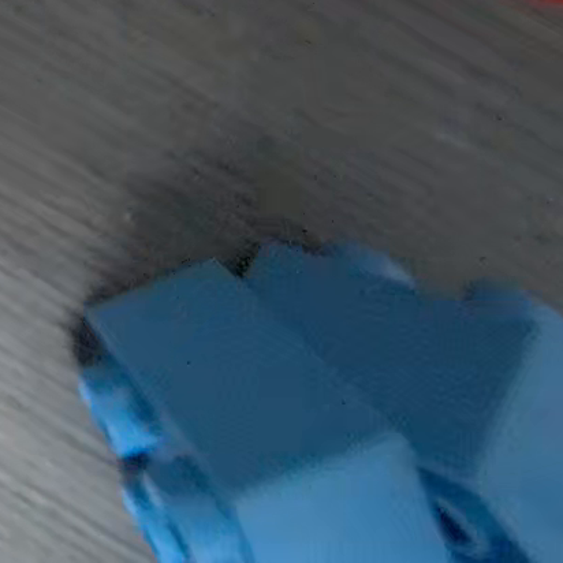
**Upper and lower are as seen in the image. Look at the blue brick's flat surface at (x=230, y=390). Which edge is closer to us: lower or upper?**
Lower.

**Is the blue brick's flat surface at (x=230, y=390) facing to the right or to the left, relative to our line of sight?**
Left.

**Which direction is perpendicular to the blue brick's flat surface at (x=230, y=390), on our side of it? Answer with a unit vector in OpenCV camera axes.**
(-0.19, -0.75, -0.63)

